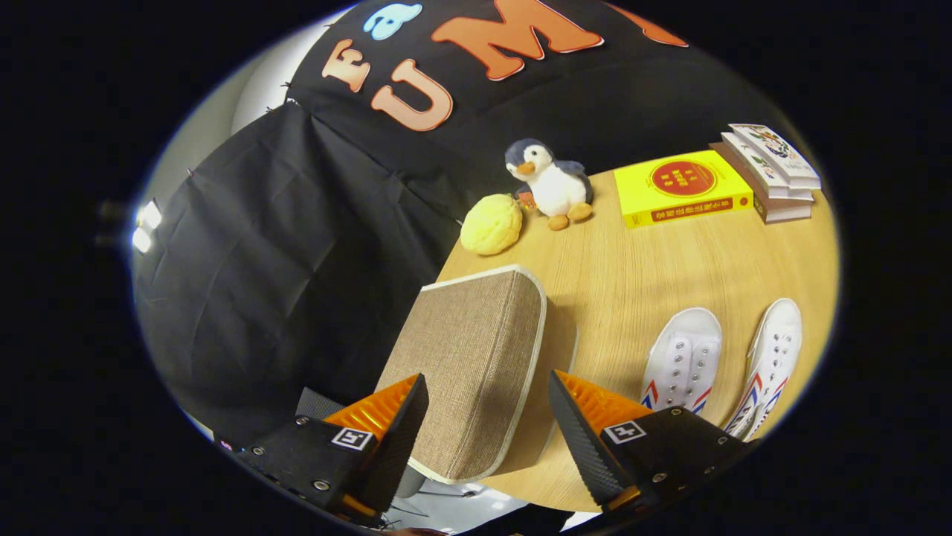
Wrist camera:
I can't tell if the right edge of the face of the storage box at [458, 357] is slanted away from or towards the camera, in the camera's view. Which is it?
Towards.

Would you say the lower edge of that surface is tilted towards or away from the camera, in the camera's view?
Towards.

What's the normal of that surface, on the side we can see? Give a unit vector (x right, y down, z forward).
x=-0.64, y=-0.54, z=-0.55

